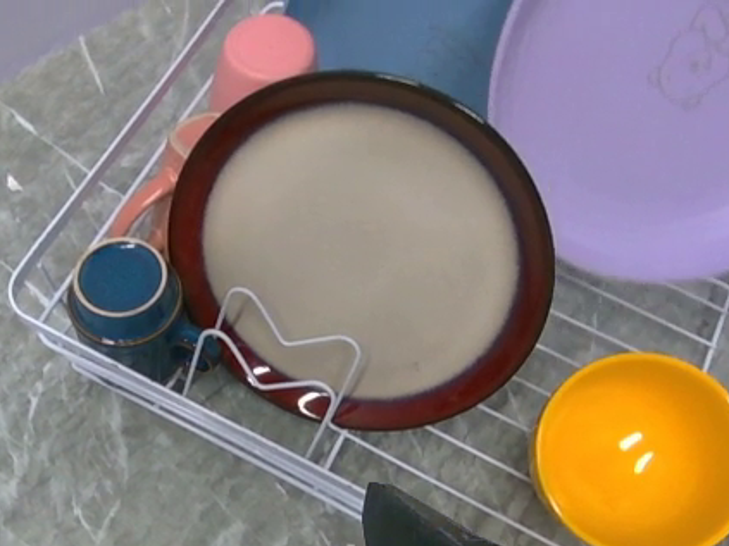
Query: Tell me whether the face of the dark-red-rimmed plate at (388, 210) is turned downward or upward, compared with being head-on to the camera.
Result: Down
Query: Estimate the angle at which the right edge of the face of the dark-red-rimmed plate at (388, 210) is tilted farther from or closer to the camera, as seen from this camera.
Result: 12 deg closer
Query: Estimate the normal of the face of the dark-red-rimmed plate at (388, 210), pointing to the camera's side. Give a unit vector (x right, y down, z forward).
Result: x=-0.22, y=0.38, z=-0.90
